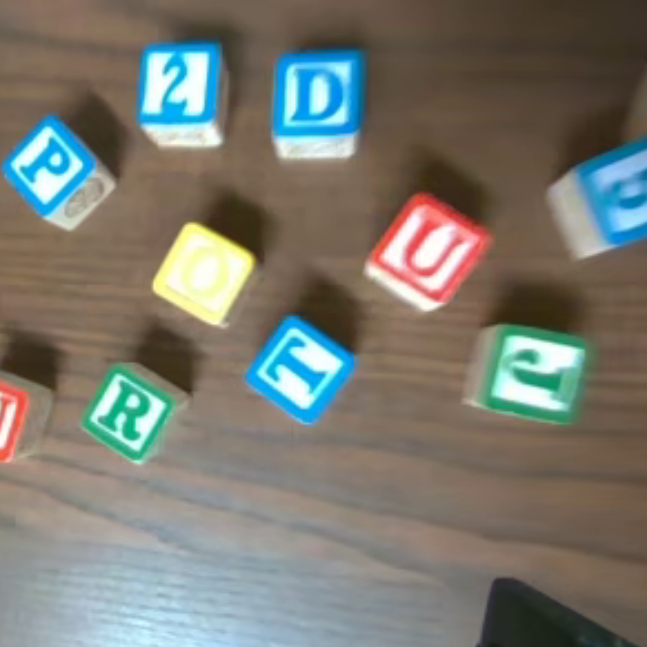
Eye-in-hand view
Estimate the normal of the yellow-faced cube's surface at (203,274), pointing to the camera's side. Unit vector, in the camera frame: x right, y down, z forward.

(-0.03, -0.03, -1.00)

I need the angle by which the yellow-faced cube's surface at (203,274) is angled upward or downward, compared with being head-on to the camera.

6° up.

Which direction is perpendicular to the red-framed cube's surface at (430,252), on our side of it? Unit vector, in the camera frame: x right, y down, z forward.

(-0.02, -0.05, -1.00)

